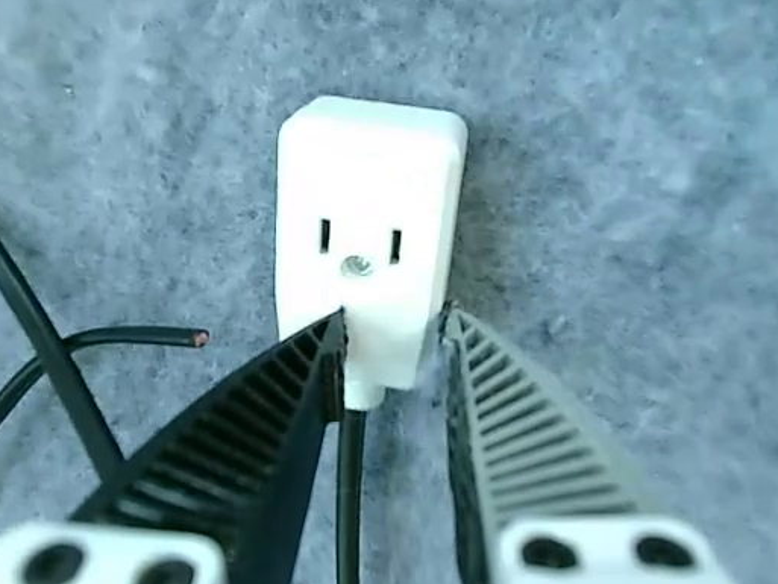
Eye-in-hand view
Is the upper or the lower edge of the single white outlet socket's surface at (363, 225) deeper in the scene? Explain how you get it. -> Normal (right, down, forward): x=-0.17, y=0.47, z=-0.87
Result: Lower.
